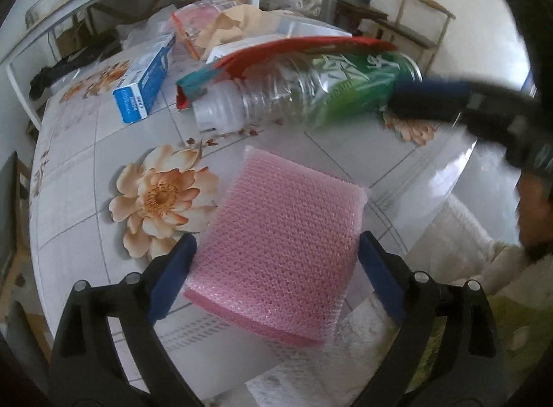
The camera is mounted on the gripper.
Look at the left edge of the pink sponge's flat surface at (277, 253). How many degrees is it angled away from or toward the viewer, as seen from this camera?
Toward by 4 degrees.

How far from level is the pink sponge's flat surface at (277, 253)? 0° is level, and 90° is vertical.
4 degrees.

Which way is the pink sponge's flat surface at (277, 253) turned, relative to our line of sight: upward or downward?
Up.

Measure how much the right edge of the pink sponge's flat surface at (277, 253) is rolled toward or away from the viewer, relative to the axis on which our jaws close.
Away by 3 degrees.

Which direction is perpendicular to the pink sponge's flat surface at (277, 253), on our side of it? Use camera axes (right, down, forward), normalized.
(0.06, -0.40, -0.91)

